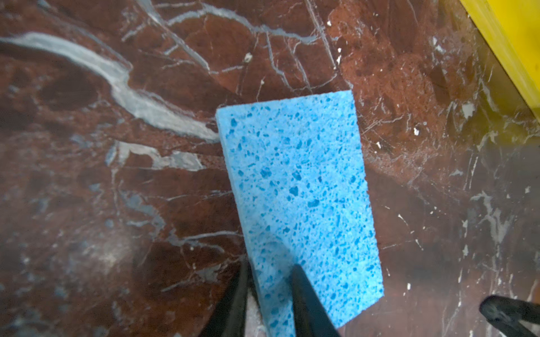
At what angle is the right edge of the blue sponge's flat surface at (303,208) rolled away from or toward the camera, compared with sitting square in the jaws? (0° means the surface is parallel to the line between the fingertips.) away from the camera by 21°
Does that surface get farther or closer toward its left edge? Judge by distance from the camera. closer
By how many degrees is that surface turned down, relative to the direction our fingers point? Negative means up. -25
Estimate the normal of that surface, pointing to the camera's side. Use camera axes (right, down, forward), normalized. x=0.37, y=0.03, z=-0.93
